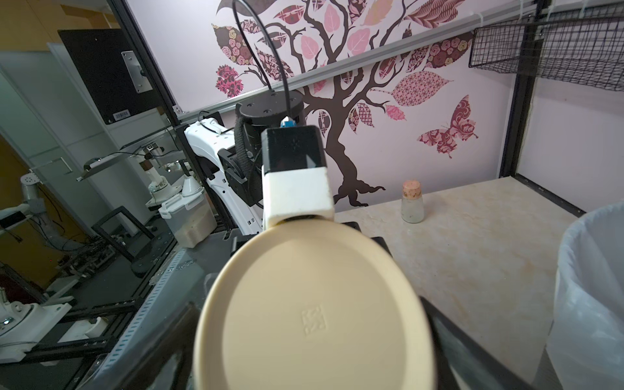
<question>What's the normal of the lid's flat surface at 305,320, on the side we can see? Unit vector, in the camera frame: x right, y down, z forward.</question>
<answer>x=-0.02, y=-0.64, z=-0.77</answer>
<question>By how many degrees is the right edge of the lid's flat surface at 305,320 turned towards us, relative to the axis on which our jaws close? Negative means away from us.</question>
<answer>3</answer>
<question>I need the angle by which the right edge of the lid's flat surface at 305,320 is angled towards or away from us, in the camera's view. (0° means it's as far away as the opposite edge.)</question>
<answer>3° towards us</answer>
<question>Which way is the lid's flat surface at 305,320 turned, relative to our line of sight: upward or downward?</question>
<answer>Upward</answer>
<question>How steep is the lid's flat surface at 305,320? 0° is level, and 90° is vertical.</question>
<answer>22°</answer>
